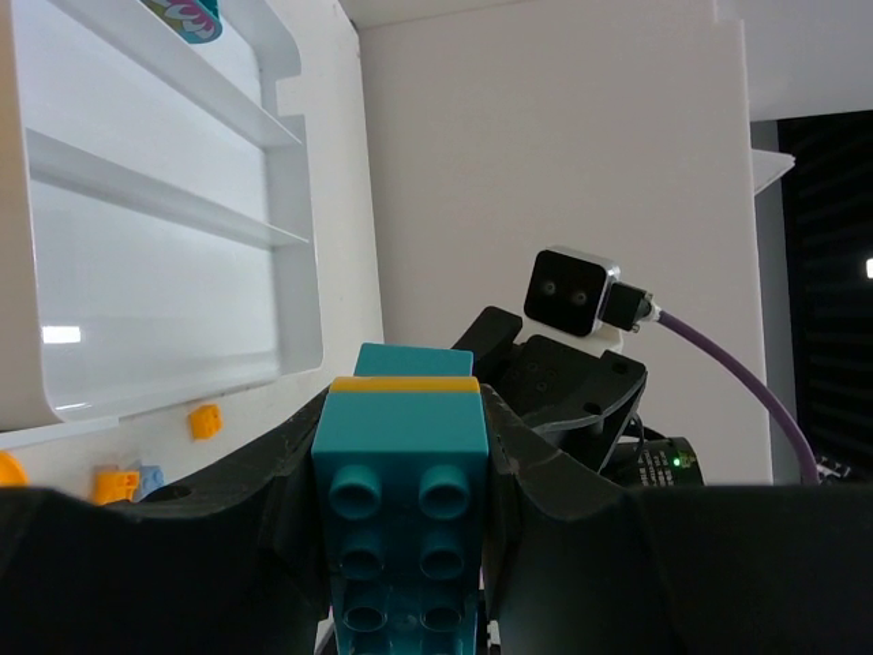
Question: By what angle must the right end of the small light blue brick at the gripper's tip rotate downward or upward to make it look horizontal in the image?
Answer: Turn it upward by 3 degrees.

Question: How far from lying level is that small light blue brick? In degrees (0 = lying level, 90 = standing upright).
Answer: 78 degrees.

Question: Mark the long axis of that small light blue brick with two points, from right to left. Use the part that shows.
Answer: <472, 364> and <355, 358>

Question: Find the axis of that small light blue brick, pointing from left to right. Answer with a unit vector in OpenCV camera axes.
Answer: (1.00, 0.05, 0.02)

